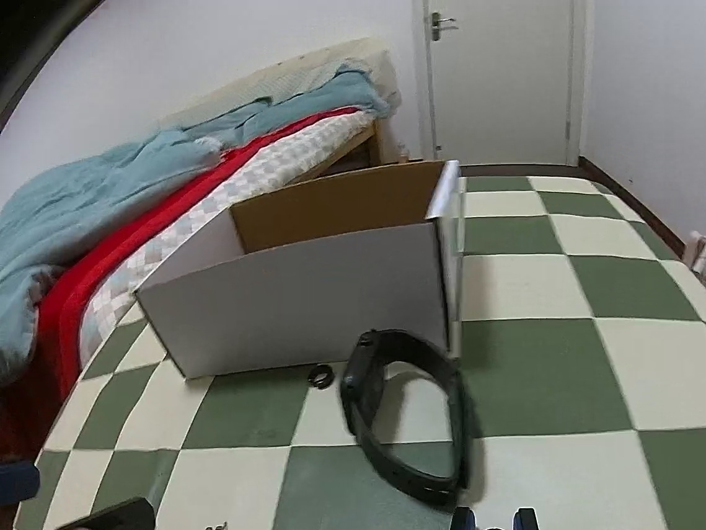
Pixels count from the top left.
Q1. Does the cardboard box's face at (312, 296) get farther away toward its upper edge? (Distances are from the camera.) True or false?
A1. False

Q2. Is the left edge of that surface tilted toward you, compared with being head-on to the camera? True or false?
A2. False

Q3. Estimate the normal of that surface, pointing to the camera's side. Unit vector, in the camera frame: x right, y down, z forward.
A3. x=-0.23, y=0.47, z=-0.85

